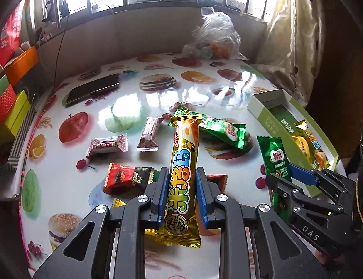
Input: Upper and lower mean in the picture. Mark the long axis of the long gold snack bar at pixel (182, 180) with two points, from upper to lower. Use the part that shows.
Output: (187, 113) and (176, 246)
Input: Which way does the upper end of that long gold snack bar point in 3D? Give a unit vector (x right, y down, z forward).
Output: x=0.08, y=-0.83, z=0.56
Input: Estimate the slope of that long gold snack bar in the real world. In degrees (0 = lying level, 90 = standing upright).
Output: 2°
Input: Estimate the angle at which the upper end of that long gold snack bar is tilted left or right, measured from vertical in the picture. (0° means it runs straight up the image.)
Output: right by 5°
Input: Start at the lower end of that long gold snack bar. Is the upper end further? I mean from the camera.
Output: yep
